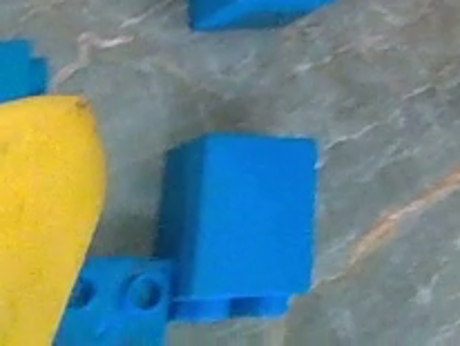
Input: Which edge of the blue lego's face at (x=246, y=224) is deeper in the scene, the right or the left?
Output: right
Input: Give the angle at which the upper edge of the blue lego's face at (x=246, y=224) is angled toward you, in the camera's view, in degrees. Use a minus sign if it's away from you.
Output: -3
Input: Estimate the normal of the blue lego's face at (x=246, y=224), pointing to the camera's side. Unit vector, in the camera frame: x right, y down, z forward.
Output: (0.36, -0.09, -0.93)
